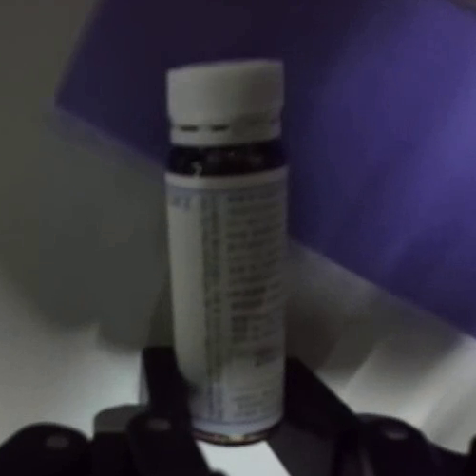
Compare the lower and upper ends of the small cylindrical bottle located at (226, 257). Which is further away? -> Lower
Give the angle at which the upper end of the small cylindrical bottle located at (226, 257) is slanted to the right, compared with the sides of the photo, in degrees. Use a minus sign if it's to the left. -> -2
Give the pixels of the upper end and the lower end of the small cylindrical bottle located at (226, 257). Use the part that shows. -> (220, 62) and (232, 443)
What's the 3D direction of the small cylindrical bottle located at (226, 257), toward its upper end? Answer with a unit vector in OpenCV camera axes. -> [-0.04, -0.98, -0.21]
